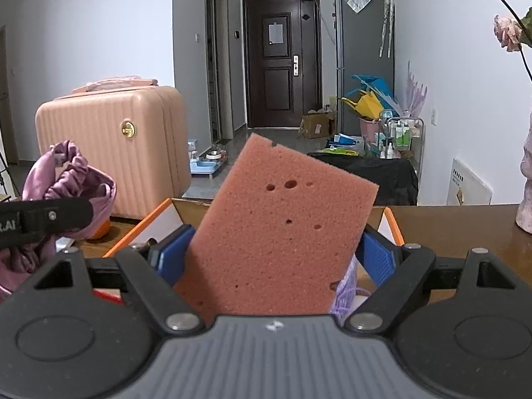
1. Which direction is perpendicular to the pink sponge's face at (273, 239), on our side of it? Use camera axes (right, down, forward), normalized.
(0.00, -0.25, -0.97)
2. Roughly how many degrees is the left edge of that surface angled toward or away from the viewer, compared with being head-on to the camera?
1 degree toward.
